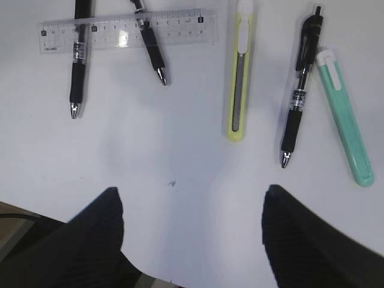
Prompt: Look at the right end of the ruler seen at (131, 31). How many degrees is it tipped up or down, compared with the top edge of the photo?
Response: 5 deg up

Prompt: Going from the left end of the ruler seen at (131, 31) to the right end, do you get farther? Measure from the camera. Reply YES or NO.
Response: NO

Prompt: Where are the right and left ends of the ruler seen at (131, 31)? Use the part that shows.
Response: (216, 23) and (37, 39)

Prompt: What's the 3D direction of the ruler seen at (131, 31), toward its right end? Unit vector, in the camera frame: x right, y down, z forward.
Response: (0.98, -0.02, -0.17)

